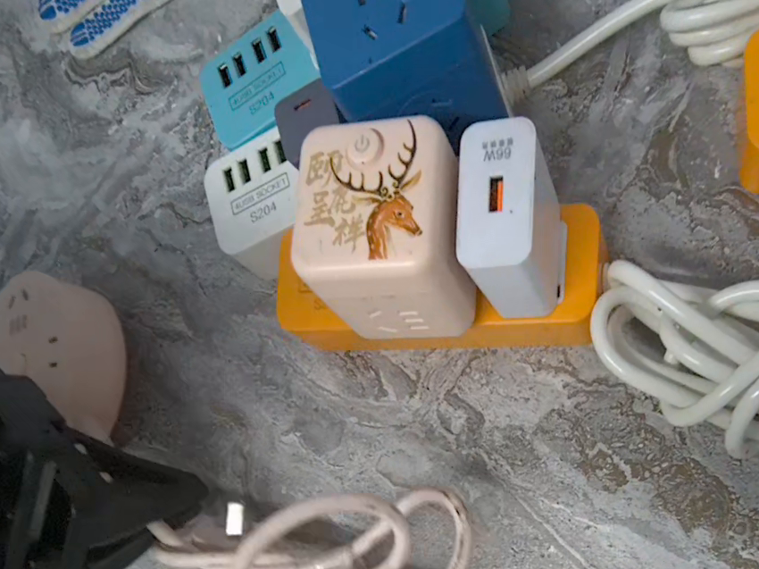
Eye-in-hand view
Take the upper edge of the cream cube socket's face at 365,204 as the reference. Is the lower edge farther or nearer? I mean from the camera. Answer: nearer
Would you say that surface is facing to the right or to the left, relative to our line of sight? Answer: left
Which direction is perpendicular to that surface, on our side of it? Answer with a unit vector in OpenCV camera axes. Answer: x=-0.42, y=-0.41, z=-0.81
